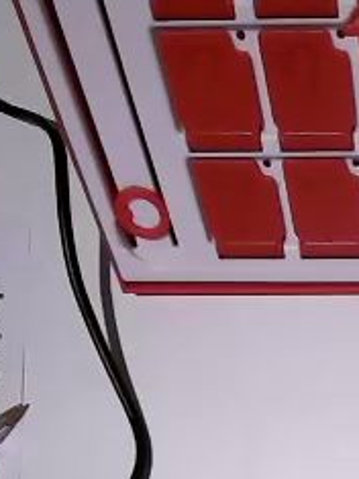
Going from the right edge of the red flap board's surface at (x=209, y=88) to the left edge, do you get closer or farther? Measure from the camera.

farther

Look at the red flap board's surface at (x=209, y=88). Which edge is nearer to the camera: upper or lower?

the upper edge

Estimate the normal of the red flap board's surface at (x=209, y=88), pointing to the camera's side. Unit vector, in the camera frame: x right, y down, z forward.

[-0.27, 0.47, -0.84]

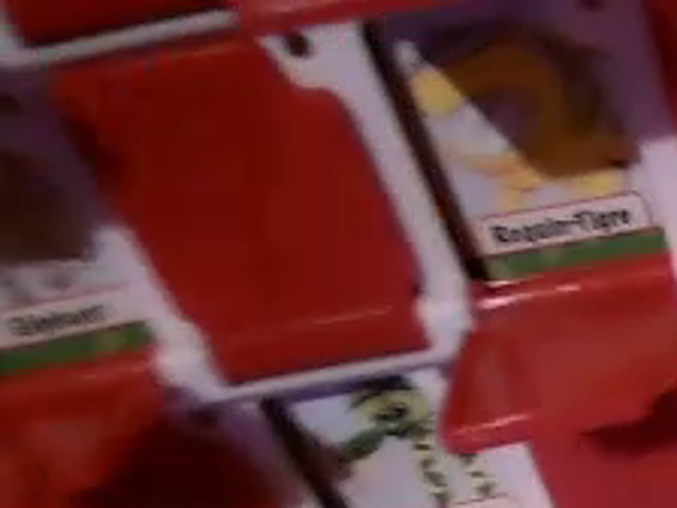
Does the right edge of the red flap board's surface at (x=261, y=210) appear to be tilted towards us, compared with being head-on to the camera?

yes

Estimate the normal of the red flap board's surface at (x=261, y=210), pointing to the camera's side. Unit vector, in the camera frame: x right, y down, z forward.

[-0.20, 0.36, -0.91]

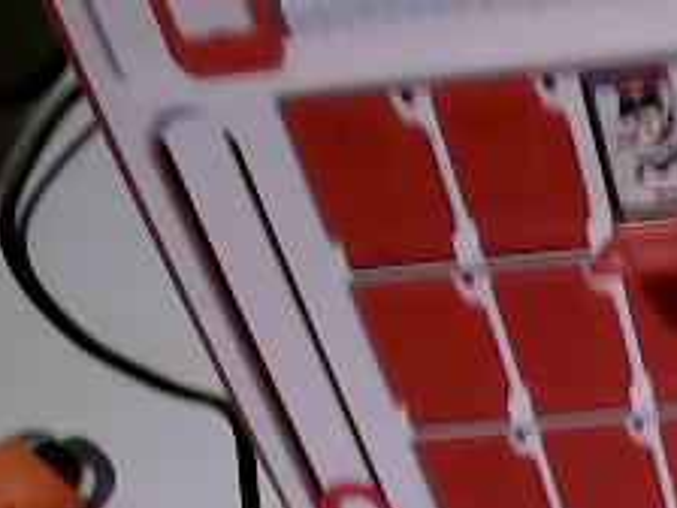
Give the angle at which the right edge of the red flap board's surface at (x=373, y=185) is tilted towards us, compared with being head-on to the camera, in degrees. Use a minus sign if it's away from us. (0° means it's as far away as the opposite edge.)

18

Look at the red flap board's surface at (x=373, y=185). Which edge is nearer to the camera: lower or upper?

the upper edge

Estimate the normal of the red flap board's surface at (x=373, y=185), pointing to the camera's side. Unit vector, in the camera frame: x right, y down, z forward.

[-0.32, 0.31, -0.90]

